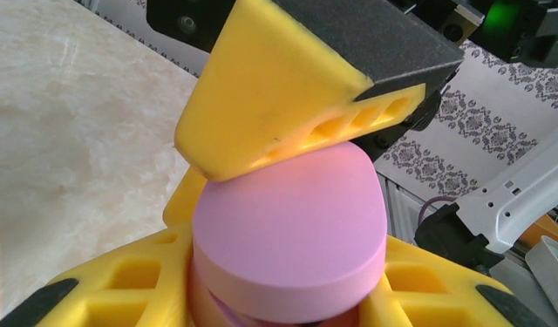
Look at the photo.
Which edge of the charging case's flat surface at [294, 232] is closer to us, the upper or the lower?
The lower edge
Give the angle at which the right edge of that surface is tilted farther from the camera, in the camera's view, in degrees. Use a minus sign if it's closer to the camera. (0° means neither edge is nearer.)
4
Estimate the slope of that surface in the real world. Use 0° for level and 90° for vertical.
28 degrees
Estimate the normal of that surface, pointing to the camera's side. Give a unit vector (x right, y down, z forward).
x=0.02, y=-0.79, z=-0.61
